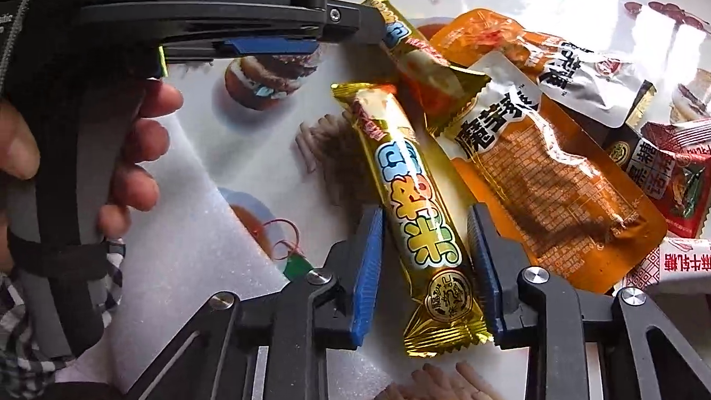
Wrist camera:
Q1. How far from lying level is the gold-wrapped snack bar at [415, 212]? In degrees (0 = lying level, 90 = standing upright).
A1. 4 degrees

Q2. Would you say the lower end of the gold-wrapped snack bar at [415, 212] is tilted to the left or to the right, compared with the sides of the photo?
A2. to the right

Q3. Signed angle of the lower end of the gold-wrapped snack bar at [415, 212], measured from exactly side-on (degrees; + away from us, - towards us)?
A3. -25

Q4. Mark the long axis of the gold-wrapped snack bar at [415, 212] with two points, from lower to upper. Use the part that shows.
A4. [469, 347] and [365, 74]

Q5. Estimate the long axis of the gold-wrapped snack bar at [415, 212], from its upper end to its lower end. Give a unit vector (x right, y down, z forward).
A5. x=0.24, y=0.87, z=-0.43

